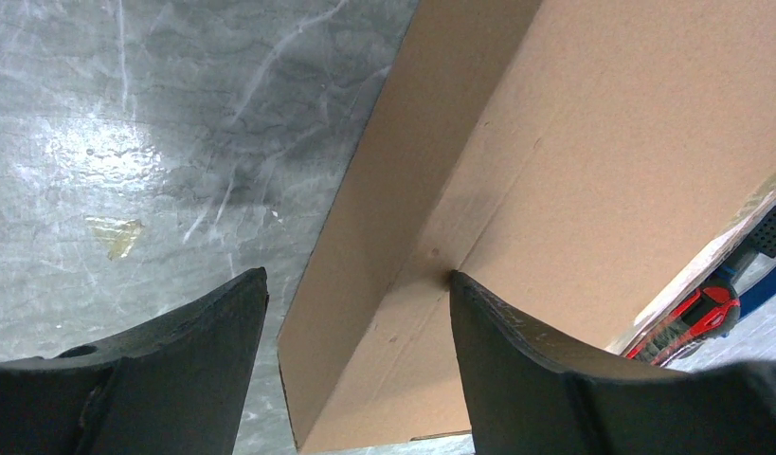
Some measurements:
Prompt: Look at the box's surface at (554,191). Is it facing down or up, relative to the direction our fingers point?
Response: up

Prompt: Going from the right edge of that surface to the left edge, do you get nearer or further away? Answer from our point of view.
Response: nearer

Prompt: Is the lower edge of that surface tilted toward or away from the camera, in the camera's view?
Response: away

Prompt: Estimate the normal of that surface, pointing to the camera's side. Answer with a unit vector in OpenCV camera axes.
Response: x=0.35, y=0.55, z=-0.76

